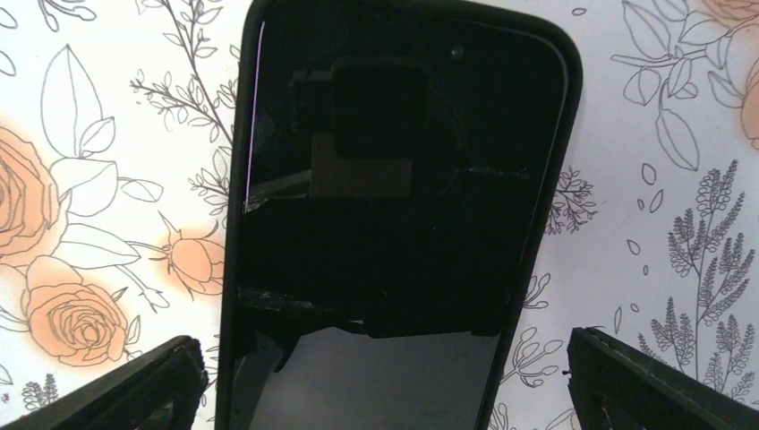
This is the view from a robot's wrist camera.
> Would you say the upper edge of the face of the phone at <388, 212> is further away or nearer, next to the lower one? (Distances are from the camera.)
nearer
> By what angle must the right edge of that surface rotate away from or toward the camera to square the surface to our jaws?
turn it toward the camera by 5 degrees
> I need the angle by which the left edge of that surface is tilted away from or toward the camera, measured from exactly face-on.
toward by 5 degrees
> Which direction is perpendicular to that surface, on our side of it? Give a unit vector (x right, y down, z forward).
[0.06, 0.26, -0.96]
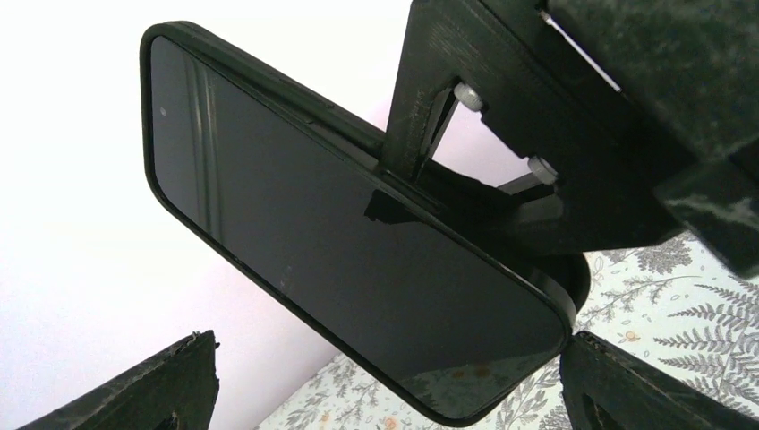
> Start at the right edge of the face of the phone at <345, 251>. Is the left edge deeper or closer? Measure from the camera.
deeper
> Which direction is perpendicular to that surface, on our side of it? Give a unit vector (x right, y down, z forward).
[-0.50, 0.46, -0.74]
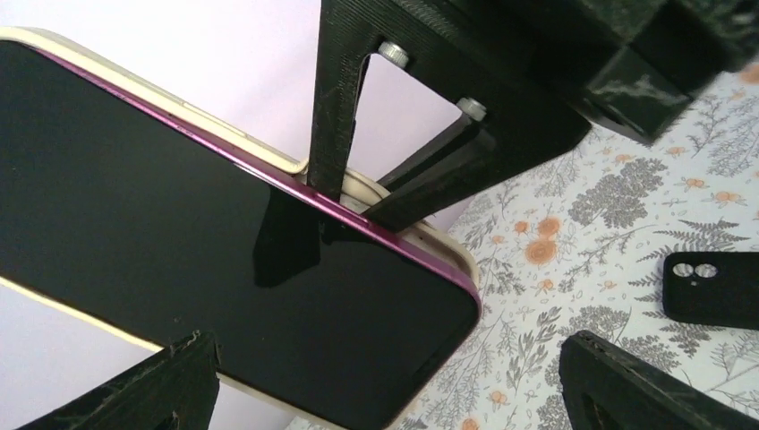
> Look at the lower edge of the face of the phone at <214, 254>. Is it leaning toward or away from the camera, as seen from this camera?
away
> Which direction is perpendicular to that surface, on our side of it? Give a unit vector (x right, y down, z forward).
[-0.04, 0.42, -0.91]
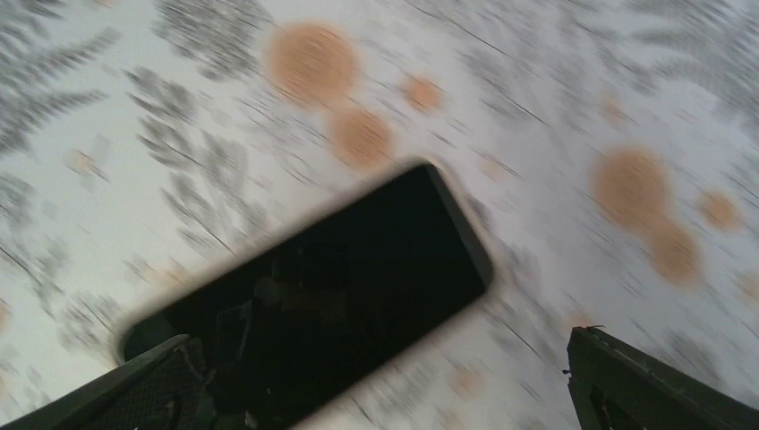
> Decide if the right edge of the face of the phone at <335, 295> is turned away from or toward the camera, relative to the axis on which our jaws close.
away
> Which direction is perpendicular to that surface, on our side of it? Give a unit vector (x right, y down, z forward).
[0.17, -0.13, -0.98]
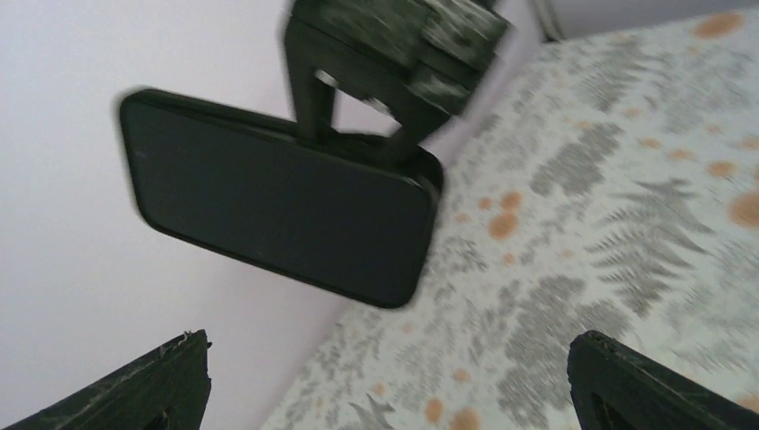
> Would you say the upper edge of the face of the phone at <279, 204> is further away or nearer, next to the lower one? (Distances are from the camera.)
nearer
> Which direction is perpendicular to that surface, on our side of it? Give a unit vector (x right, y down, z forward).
[-0.30, 0.52, -0.80]
